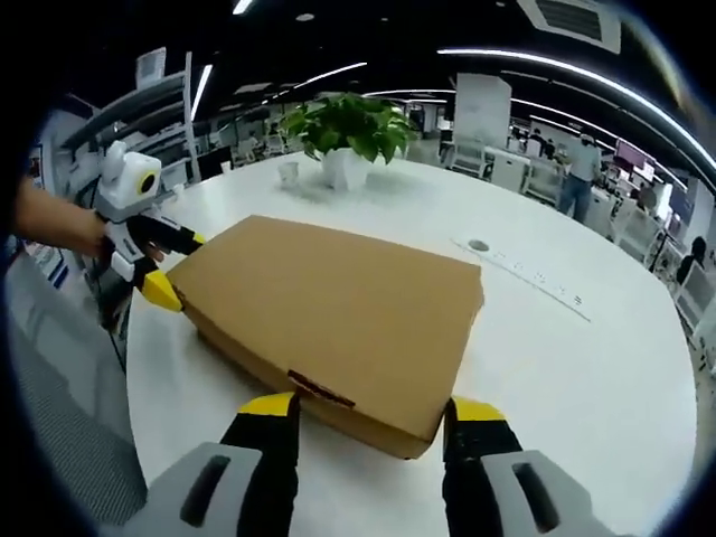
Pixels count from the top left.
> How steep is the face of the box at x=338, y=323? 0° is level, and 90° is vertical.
1 degree
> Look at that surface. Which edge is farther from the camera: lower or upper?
upper
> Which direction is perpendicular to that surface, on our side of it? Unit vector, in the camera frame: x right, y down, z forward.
x=-0.05, y=-0.82, z=-0.58
